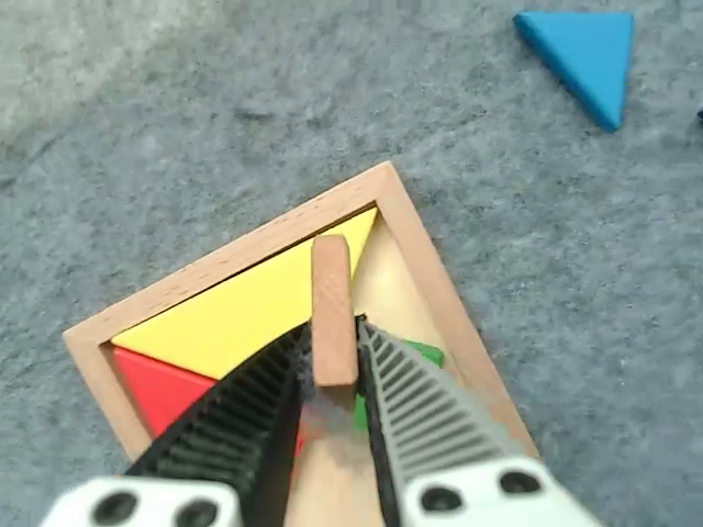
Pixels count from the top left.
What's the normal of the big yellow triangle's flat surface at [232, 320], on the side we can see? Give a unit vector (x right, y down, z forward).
x=-0.05, y=0.06, z=-1.00
